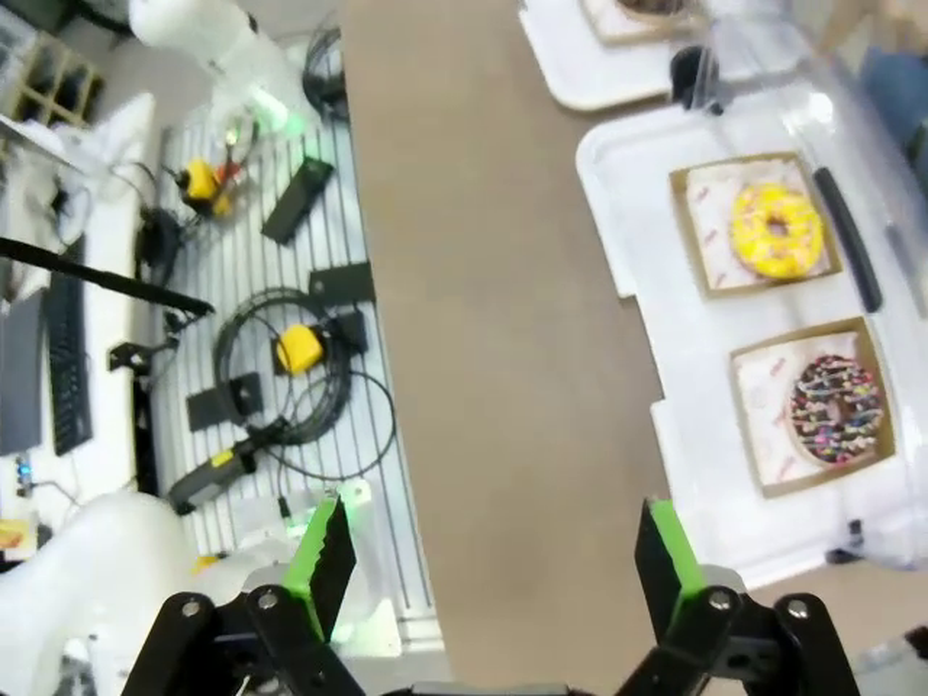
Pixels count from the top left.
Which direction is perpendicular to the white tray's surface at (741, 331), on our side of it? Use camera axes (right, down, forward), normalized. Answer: [-0.30, -0.19, -0.94]
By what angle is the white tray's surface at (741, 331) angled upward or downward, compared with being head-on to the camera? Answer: upward by 13 deg
